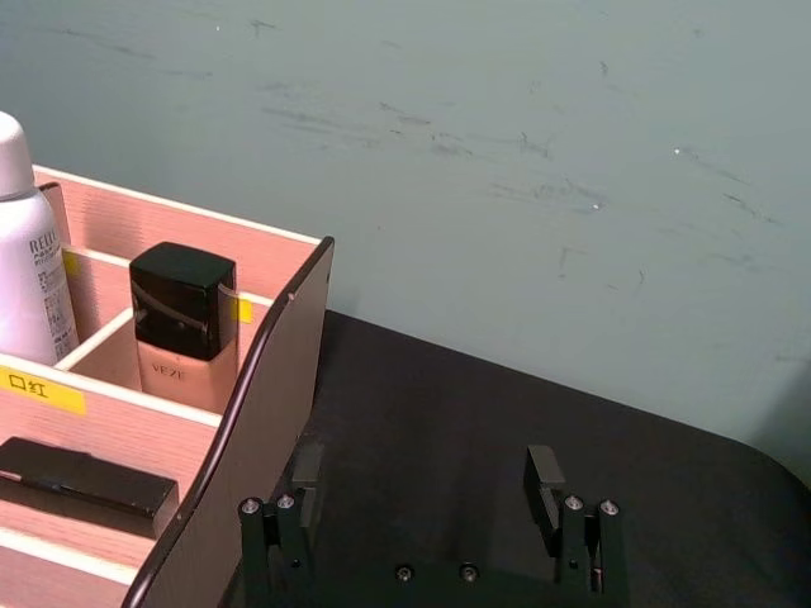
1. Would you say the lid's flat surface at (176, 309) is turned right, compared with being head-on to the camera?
Nope
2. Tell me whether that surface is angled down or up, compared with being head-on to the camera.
Down
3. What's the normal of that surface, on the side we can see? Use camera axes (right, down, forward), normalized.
(-0.16, 0.49, -0.86)
